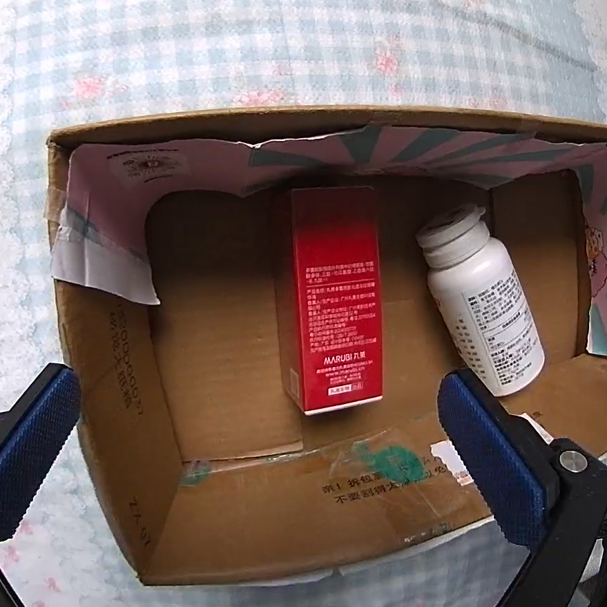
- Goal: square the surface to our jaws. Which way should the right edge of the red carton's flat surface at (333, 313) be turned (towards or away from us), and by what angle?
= turn it 11° towards us
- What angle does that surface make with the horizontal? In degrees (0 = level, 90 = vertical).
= 6°
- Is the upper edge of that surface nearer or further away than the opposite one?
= nearer
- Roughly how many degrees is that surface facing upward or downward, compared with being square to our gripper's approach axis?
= 15° up
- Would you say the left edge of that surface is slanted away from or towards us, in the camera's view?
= towards
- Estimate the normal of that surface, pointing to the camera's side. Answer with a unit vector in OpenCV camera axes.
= x=0.30, y=0.13, z=-0.94
